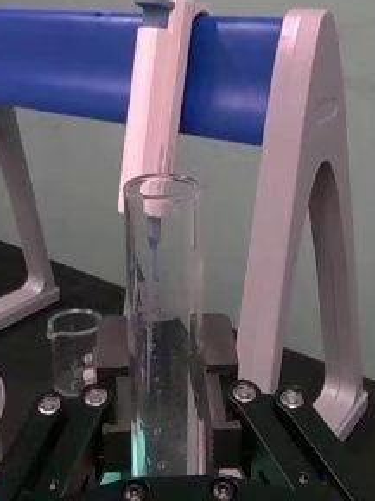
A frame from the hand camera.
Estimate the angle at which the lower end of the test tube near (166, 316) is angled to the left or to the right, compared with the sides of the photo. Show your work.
Ends: lower (171, 475); upper (162, 174)
Result: 2 degrees right

